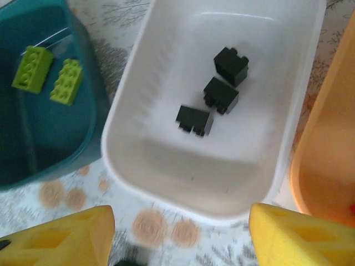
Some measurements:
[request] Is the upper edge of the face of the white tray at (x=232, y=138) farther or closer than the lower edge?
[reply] farther
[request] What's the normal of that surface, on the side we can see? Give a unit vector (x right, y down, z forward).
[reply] x=-0.26, y=-0.19, z=-0.95
